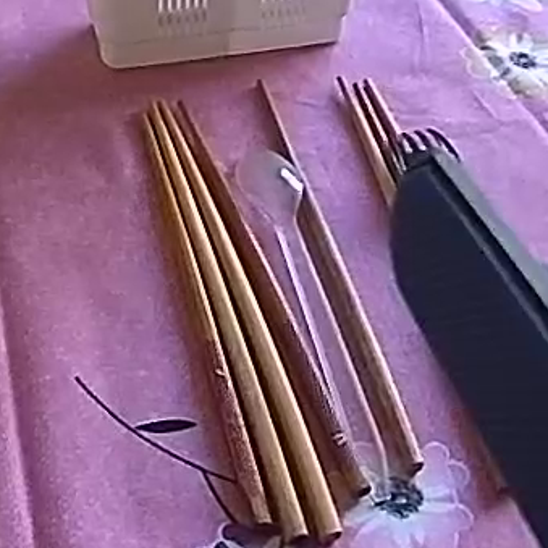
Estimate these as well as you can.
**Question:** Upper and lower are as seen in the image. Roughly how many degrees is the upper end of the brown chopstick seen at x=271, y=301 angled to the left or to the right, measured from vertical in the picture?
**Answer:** 24 degrees left

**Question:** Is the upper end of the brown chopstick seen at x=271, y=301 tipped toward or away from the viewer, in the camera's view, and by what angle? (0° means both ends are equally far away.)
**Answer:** 36 degrees away

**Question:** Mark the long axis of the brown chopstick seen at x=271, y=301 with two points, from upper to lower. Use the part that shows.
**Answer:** x=180, y=101 and x=357, y=501

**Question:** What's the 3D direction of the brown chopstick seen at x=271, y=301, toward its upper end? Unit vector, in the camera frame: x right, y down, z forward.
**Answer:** [-0.35, -0.73, 0.58]

